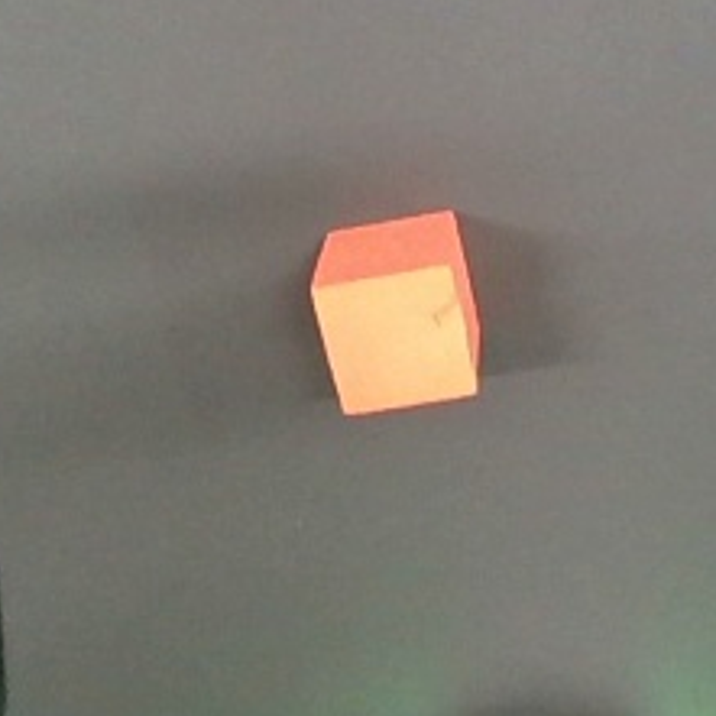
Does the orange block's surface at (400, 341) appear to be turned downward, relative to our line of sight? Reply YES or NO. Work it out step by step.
Normal (right, down, forward): x=-0.07, y=0.45, z=-0.89
Result: YES
